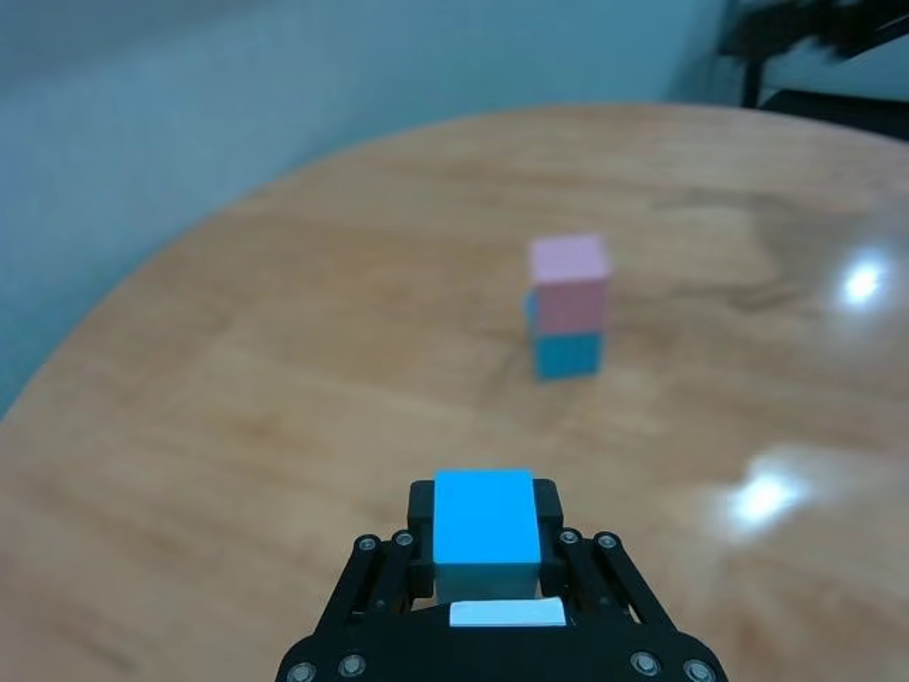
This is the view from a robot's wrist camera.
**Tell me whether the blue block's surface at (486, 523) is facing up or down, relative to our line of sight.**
Up

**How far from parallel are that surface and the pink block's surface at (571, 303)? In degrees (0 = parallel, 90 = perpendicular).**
86°

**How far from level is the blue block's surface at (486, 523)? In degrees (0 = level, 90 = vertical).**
7°

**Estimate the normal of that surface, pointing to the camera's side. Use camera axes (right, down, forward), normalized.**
x=-0.01, y=-0.76, z=-0.65

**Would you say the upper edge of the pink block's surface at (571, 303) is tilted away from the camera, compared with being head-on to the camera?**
No

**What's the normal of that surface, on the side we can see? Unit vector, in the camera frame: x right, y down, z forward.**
x=-0.01, y=0.70, z=-0.71

